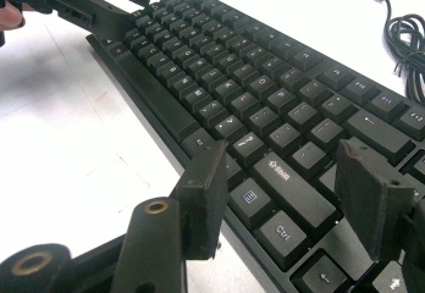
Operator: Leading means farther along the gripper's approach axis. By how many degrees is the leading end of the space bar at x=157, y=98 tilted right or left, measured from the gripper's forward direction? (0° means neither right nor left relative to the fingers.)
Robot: 42° left.
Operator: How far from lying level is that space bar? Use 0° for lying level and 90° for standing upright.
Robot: 1°.
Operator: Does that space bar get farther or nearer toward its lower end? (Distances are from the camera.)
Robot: Nearer.
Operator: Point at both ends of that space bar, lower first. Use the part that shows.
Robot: x=189, y=135 and x=121, y=57
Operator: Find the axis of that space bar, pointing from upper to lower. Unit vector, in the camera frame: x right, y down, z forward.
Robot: x=0.53, y=0.57, z=-0.63
